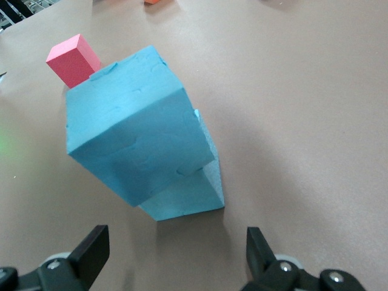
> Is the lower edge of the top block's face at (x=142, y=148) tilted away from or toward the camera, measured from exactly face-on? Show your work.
Normal (right, down, forward): (0.31, 0.62, -0.72)
Result: Away
